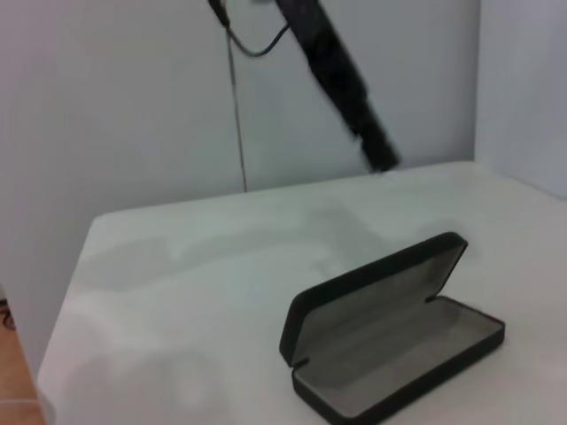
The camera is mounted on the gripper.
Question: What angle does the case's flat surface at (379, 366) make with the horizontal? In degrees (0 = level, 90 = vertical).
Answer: 1°

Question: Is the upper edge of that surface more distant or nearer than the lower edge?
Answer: more distant

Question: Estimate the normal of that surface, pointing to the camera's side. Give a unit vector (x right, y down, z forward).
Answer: (-0.04, -0.93, -0.36)

